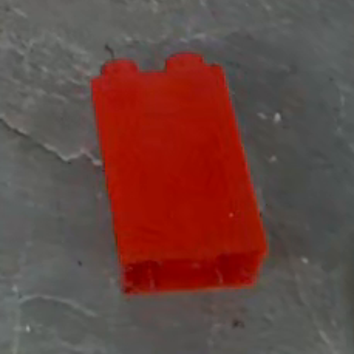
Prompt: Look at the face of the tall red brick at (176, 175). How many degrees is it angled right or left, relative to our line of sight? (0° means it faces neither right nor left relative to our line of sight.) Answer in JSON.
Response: {"direction": "right", "degrees": 2}

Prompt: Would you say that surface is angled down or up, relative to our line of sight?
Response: Up

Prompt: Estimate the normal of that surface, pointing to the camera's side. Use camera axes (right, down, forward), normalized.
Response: (0.04, -0.28, -0.96)

